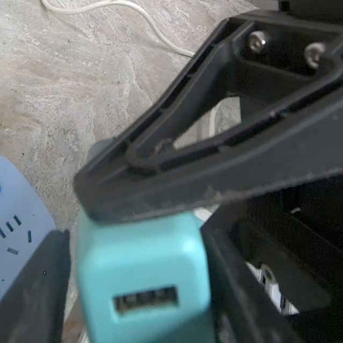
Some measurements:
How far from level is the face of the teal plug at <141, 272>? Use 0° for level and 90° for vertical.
58°
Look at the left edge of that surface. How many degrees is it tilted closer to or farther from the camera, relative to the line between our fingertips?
closer to the camera by 2°
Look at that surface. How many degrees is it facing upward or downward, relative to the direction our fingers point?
upward by 15°
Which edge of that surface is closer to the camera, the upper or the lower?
the upper edge
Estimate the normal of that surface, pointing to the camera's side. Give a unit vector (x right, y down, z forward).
[0.14, 0.50, -0.86]
